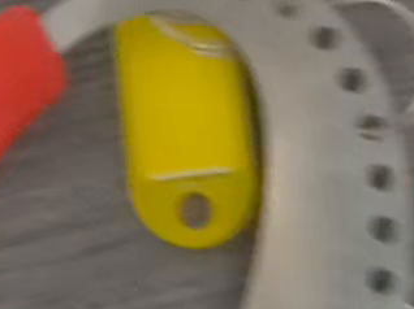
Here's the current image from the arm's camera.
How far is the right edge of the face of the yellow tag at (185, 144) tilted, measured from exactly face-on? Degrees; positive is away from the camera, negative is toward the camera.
1
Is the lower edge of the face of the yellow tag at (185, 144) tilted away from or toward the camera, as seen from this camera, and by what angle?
away by 2°
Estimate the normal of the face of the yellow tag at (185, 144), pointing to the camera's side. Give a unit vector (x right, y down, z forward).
[0.03, 0.05, -1.00]
